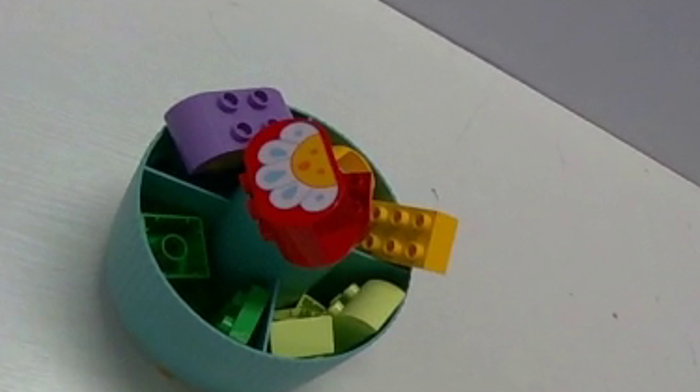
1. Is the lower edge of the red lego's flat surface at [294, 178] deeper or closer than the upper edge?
Closer
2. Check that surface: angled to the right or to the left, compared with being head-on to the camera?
Left
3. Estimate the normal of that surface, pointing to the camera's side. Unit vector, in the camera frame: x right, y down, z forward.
(-0.22, -0.62, -0.76)
